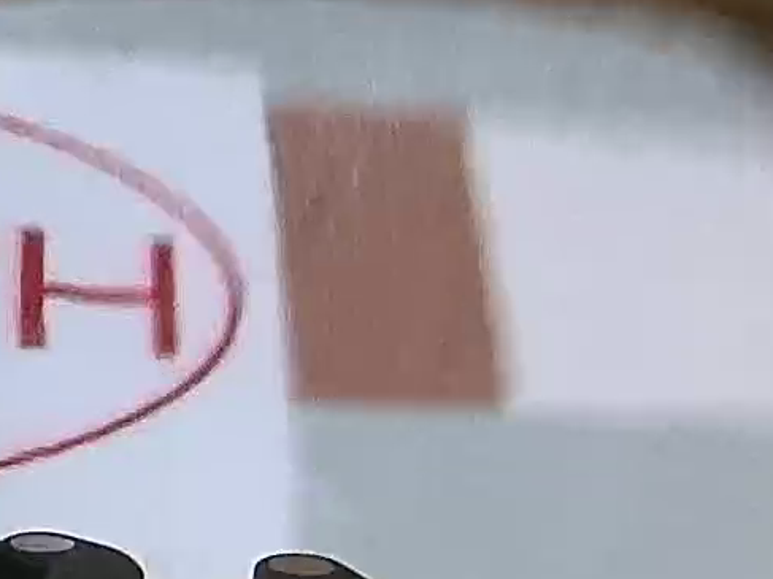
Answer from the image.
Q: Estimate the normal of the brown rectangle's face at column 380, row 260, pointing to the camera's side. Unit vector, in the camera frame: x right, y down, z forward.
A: (0.31, -0.50, -0.81)
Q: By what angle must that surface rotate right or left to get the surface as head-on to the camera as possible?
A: turn it left by 21°
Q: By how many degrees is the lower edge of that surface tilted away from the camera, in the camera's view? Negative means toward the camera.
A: -33
